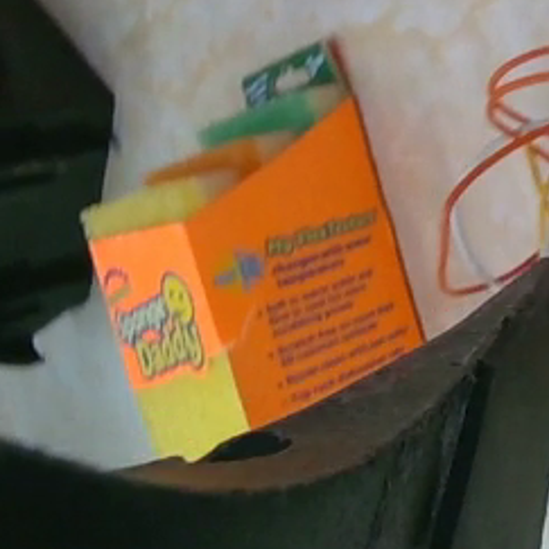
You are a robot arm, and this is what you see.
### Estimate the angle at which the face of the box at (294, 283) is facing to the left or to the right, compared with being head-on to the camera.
right by 28 degrees

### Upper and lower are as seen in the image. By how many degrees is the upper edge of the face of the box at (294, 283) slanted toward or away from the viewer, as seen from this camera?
away by 3 degrees

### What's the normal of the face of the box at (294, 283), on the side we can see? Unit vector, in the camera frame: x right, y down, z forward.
[0.45, -0.06, -0.89]

